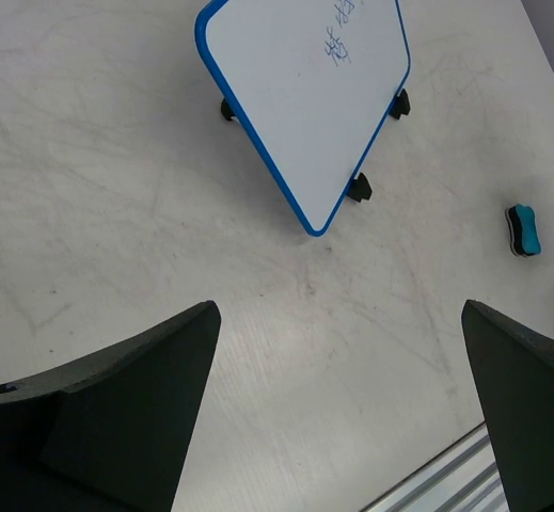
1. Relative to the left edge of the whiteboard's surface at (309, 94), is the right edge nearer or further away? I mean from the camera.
Further away
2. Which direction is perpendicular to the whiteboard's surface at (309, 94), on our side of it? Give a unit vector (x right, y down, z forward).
(0.78, 0.12, -0.62)
